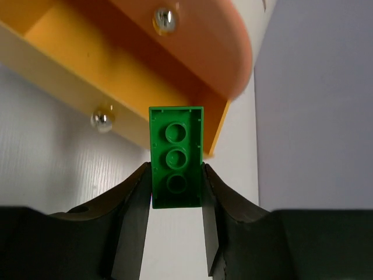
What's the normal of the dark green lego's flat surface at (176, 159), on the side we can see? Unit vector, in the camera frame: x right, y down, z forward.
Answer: [0.08, 0.16, -0.98]
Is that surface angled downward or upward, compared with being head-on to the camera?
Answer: down
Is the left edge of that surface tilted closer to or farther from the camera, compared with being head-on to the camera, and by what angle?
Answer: closer by 3 deg
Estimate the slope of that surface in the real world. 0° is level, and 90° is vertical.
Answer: 32 deg
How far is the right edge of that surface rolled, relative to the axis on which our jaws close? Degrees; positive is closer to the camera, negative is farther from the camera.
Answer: -5
